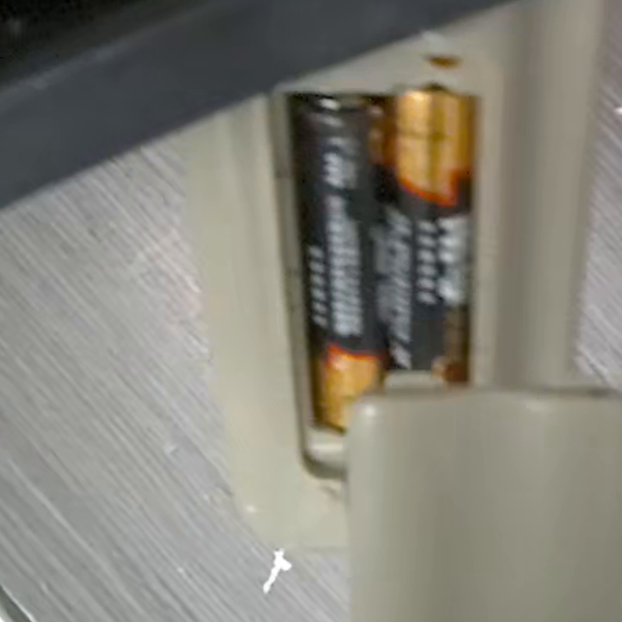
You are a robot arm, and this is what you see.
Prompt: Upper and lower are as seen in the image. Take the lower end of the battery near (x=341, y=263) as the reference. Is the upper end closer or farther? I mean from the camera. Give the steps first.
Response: Ends: upper (x=342, y=96); lower (x=340, y=431)
Axis, lower to upper (right, down, forward): [-0.01, -0.87, -0.49]
Result: Closer.

